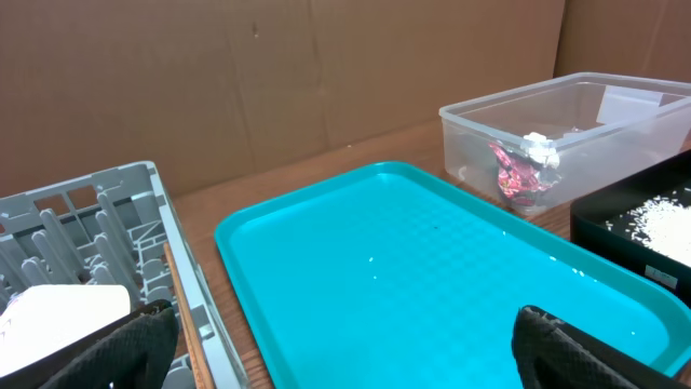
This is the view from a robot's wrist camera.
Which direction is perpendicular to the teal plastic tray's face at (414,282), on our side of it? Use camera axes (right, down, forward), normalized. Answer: [-0.11, -0.87, -0.48]
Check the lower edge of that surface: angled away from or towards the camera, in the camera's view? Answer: towards
